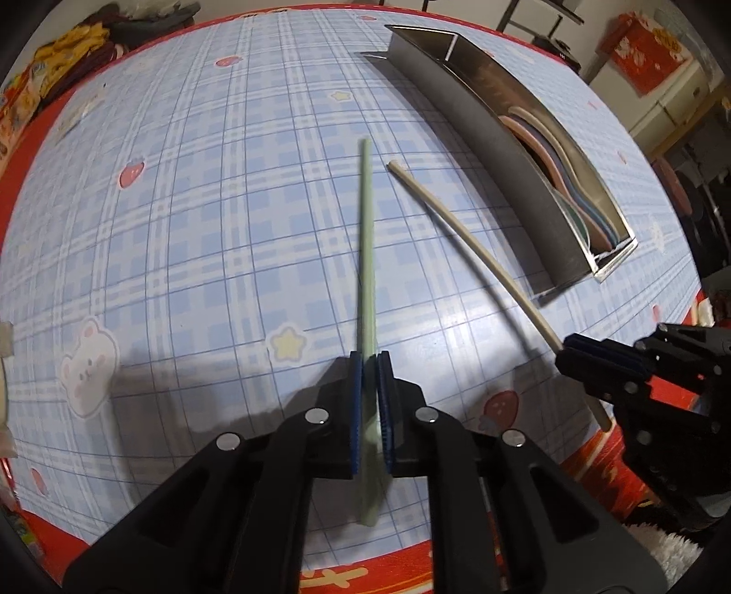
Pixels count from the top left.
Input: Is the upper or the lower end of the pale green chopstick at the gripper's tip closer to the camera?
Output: the lower end
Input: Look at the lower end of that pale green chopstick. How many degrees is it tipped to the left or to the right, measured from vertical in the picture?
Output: to the right by 1°
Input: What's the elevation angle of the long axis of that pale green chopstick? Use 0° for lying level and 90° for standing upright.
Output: 0°
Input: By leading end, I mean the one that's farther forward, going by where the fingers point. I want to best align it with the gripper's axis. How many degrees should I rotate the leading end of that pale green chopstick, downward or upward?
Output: turn it downward by 58°
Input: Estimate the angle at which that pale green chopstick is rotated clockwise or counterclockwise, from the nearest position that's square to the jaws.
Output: counterclockwise by 1°
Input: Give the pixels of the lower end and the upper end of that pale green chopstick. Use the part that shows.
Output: (370, 526) and (364, 137)
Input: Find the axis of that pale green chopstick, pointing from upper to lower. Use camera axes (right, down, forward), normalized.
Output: x=0.01, y=0.96, z=-0.27
